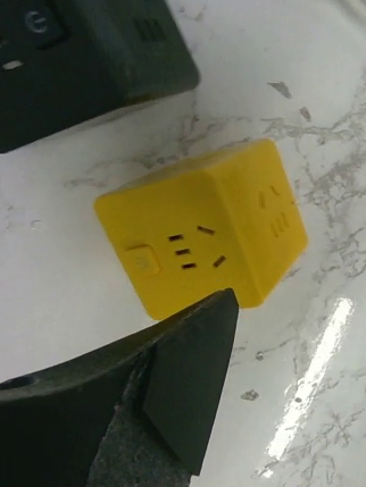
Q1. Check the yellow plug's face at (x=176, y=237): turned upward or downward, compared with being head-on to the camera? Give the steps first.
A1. Normal (right, down, forward): [-0.43, 0.38, -0.82]
Result: Downward.

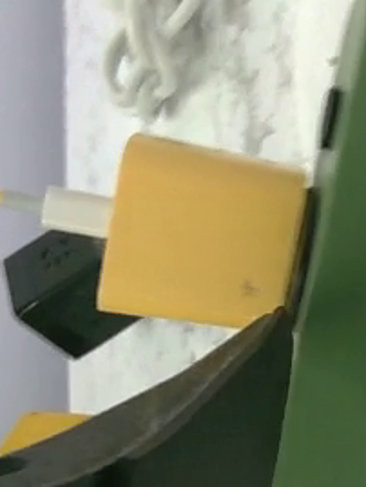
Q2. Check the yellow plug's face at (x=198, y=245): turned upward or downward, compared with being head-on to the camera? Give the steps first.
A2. Normal (right, down, forward): [-0.21, 0.16, -0.96]
Result: Downward.

